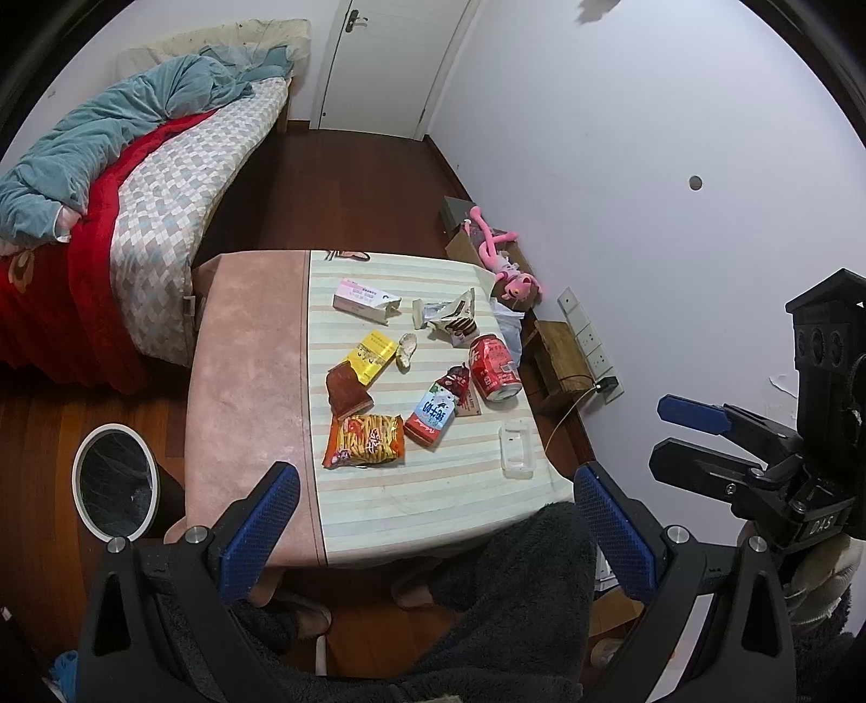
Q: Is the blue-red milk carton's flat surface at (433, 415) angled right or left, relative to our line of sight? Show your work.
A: Normal (right, down, forward): [0.31, -0.53, -0.79]
Result: right
